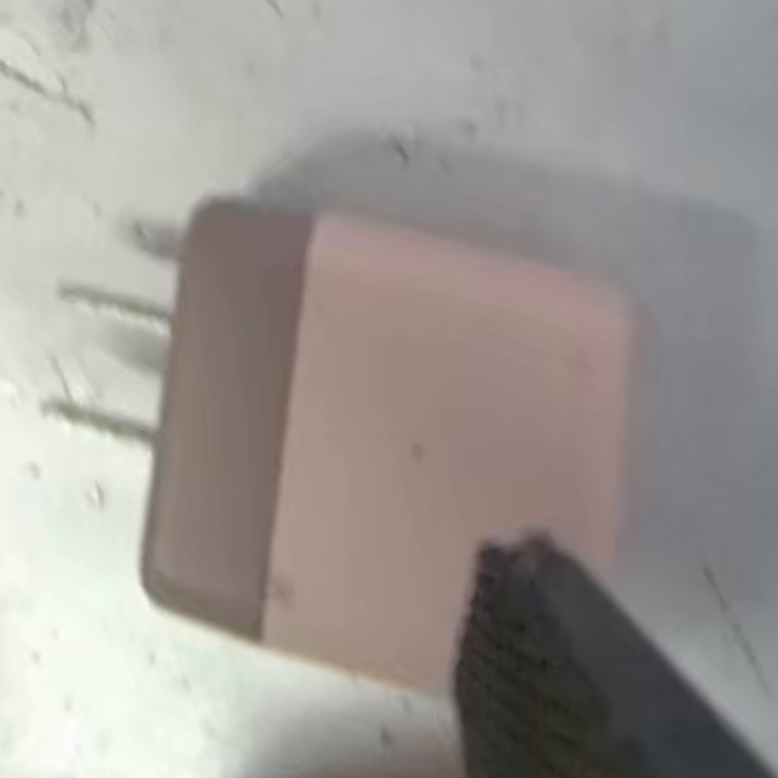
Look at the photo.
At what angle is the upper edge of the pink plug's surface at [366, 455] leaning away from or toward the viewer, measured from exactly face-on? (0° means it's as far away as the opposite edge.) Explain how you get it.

Normal (right, down, forward): x=-0.08, y=0.13, z=-0.99
Result: toward by 10°

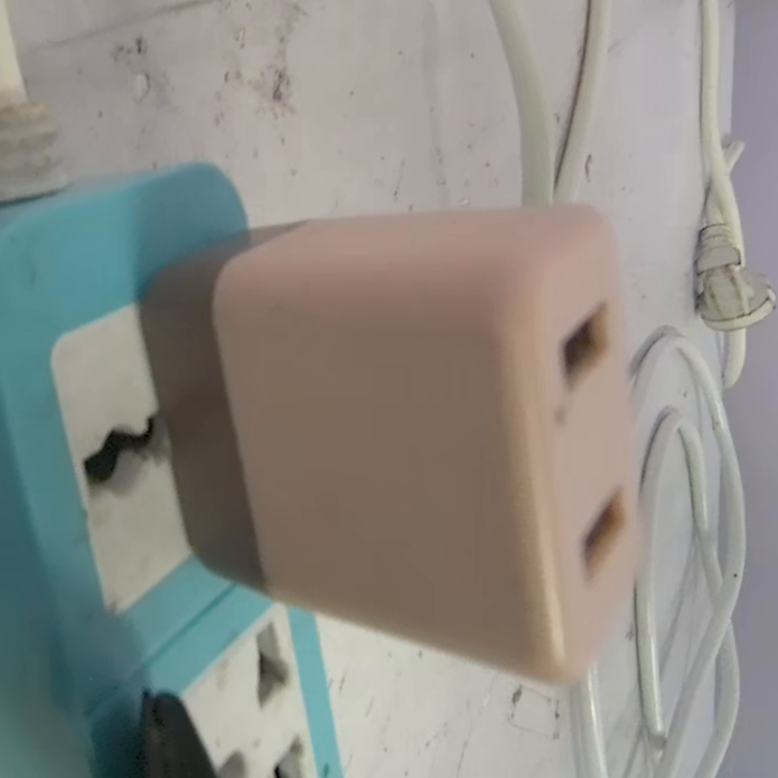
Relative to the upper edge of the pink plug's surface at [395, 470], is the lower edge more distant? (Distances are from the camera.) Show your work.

Normal (right, down, forward): x=-0.40, y=0.37, z=-0.84
Result: yep

